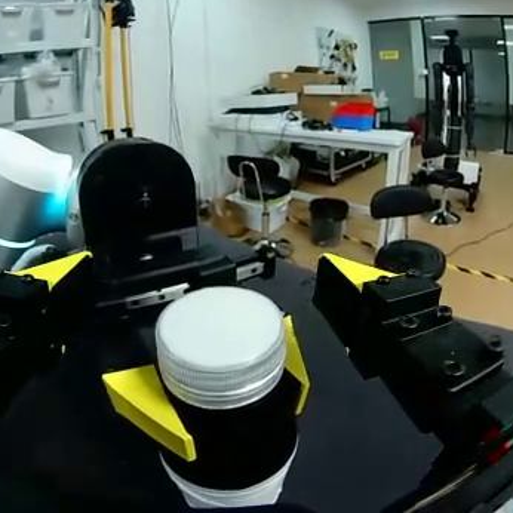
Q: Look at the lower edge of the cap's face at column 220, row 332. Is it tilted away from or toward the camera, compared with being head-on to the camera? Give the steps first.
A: Normal (right, down, forward): x=0.04, y=-0.80, z=-0.60
Result: toward
